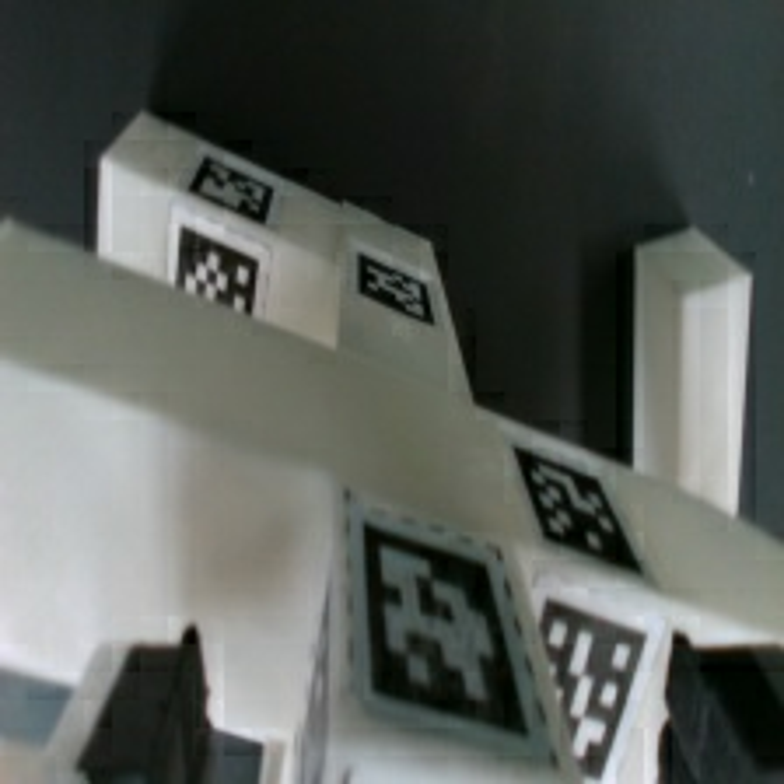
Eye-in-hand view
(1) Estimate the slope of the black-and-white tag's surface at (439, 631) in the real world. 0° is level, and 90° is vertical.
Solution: 89 deg
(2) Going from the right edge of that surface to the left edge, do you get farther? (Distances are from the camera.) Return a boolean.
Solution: false
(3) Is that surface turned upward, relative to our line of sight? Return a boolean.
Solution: true
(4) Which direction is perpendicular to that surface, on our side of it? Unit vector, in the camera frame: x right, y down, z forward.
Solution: [0.27, -0.88, -0.39]
